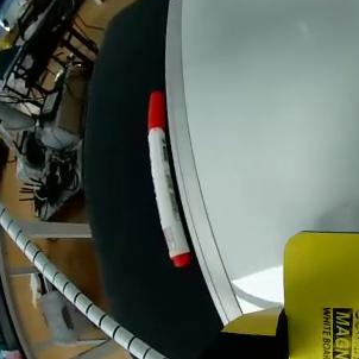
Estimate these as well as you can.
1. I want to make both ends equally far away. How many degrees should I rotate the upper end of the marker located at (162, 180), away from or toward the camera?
turn it 24° toward the camera
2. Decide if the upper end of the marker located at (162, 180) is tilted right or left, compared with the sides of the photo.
left
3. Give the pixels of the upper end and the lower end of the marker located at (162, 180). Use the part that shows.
(155, 90) and (184, 267)
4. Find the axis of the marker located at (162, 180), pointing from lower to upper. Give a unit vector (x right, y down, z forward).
[-0.20, -0.91, 0.35]
